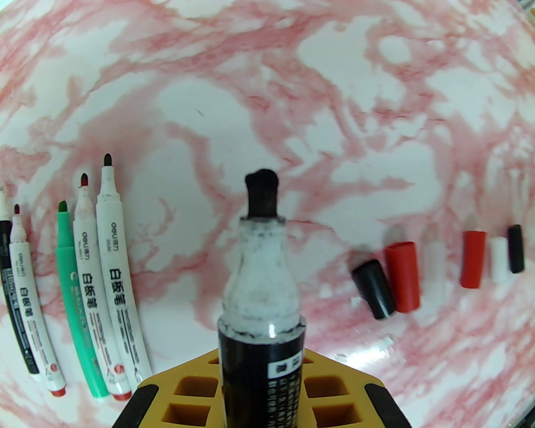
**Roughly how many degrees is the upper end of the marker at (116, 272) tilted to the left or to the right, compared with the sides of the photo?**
9 degrees left

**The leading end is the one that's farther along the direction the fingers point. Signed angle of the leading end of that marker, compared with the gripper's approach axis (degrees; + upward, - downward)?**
59

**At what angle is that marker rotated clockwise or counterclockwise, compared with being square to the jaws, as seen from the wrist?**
9 degrees CCW

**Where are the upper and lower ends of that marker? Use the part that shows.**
(107, 153) and (143, 387)

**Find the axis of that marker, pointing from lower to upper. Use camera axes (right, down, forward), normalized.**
x=-0.13, y=-0.99, z=0.06

